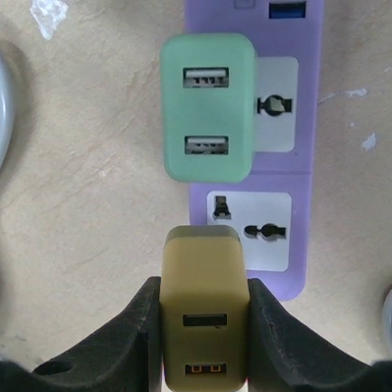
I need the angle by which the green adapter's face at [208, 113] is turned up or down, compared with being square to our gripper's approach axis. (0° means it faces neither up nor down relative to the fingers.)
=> 32 deg up
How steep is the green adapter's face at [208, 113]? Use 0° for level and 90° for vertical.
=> 3 deg
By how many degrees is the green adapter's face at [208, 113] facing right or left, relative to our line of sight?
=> 6 deg left
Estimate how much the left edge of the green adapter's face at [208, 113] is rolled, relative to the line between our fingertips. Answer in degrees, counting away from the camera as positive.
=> 5
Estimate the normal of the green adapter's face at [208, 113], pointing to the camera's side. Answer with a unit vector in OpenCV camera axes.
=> (-0.13, 0.22, -0.97)
